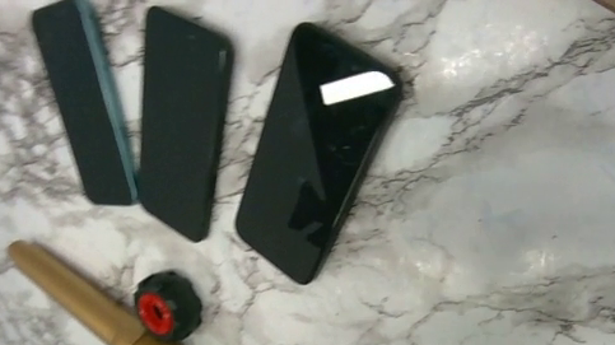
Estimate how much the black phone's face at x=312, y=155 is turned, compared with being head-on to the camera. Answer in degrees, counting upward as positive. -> -13
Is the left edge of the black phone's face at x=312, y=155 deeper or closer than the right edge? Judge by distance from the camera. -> Deeper
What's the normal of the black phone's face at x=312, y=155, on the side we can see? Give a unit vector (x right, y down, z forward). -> x=-0.55, y=0.21, z=-0.81
